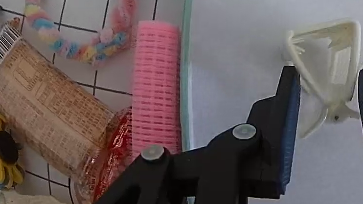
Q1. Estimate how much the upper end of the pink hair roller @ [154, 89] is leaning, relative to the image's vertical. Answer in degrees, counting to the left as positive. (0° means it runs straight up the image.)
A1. 0

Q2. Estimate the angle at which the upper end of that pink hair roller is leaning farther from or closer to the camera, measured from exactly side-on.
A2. farther from the camera by 5 degrees

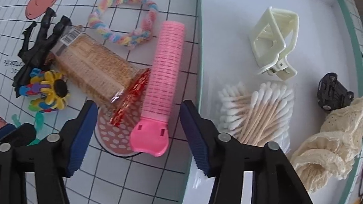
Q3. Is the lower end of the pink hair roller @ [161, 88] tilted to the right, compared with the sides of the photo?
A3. no

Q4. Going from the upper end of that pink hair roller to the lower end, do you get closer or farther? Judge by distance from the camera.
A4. closer

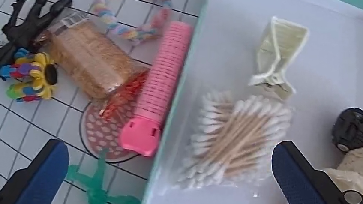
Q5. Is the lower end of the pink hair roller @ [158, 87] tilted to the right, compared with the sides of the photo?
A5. no

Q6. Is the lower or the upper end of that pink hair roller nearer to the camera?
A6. the lower end

